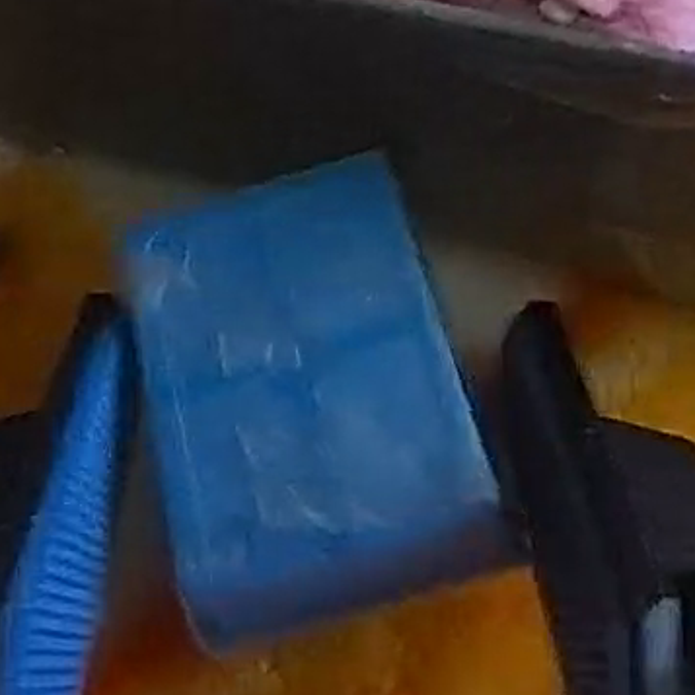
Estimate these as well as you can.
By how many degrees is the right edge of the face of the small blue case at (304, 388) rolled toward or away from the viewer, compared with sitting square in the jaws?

Toward the viewer by 9°

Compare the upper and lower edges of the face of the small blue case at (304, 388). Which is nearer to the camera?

The lower edge

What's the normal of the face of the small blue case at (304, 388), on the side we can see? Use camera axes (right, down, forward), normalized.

x=-0.14, y=-0.46, z=-0.88

